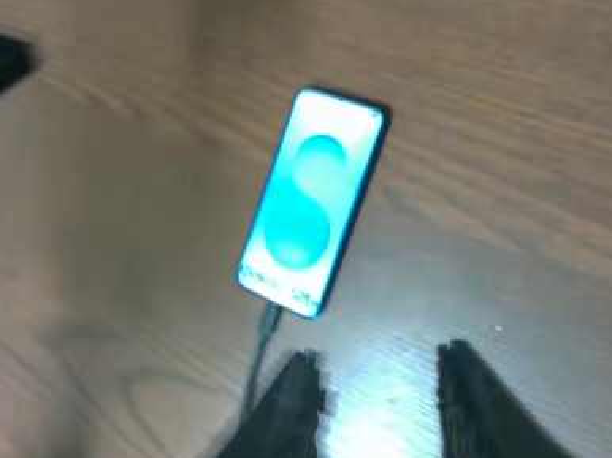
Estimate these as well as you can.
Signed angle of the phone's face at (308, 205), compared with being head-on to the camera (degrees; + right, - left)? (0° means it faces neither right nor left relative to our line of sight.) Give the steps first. Normal (right, down, forward): (-0.49, -0.02, -0.87)
Result: -29
